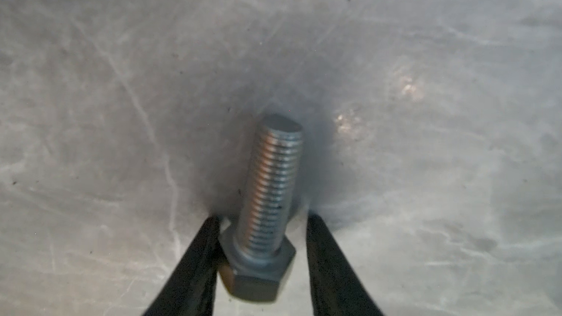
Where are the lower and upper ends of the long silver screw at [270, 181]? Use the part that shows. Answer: [257, 259] and [282, 116]
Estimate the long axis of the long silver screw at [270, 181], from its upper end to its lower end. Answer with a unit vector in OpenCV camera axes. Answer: [-0.18, 0.90, 0.40]
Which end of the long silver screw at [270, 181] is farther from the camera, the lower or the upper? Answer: lower
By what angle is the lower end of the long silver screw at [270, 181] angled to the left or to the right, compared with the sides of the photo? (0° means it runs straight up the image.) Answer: left by 10°
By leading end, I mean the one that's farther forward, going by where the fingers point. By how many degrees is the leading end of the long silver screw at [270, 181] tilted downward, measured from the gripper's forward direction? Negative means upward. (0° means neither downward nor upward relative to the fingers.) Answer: -73
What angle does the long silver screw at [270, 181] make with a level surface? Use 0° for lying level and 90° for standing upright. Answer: 7°
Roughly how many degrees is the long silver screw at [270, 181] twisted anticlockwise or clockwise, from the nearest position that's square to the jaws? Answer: clockwise by 10°
